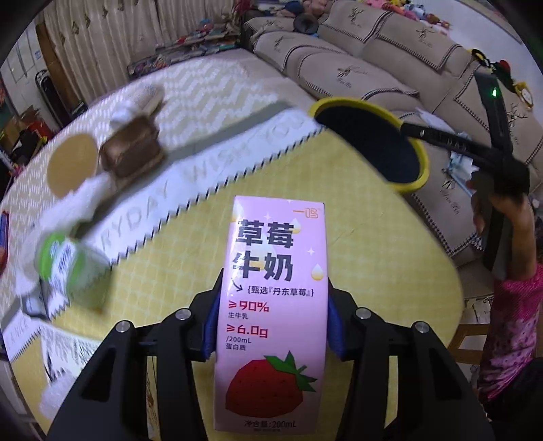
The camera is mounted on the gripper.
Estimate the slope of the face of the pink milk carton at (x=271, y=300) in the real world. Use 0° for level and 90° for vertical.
1 degree
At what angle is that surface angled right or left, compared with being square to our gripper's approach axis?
3 degrees right
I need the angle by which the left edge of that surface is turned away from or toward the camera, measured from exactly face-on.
4 degrees toward
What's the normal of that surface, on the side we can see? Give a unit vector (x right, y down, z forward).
[0.06, -0.46, -0.88]
